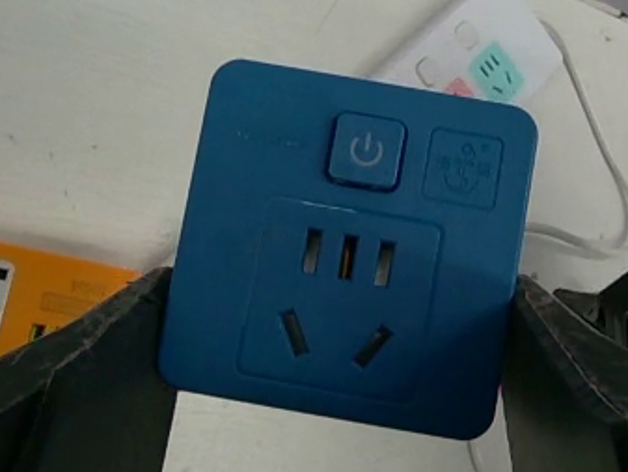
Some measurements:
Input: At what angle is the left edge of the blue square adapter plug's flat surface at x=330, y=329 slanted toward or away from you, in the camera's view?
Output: 3 degrees away from me.
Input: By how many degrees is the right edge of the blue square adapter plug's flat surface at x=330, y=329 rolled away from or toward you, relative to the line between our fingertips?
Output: 1 degree away from me.
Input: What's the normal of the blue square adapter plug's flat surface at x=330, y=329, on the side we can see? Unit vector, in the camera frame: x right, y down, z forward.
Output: [-0.07, -0.08, -0.99]
